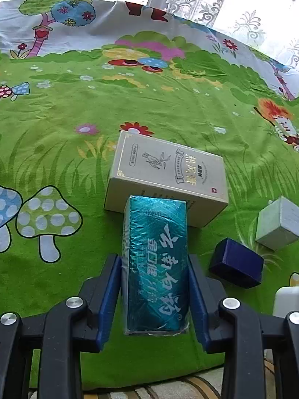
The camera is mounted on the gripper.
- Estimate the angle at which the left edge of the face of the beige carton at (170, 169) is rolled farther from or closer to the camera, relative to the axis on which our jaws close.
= closer to the camera by 14°
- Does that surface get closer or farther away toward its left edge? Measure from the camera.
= closer
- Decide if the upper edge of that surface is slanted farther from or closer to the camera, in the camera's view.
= farther from the camera
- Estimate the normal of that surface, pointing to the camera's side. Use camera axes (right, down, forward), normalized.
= [0.26, -0.45, -0.85]
